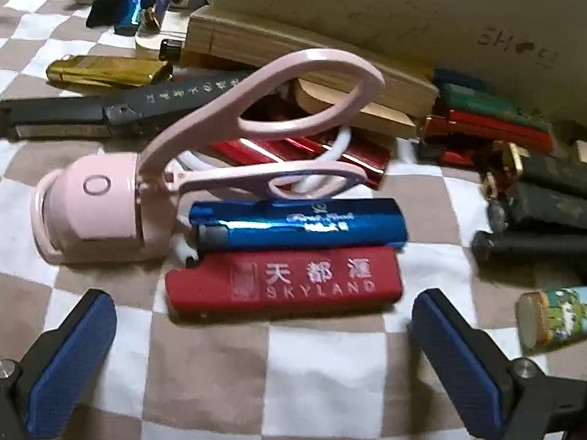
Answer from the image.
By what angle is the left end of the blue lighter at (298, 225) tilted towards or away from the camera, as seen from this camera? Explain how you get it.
Ends: left (188, 227); right (407, 220)
Axis, right to left (right, down, forward): x=-0.98, y=0.03, z=-0.18
Result: Towards the camera by 13°
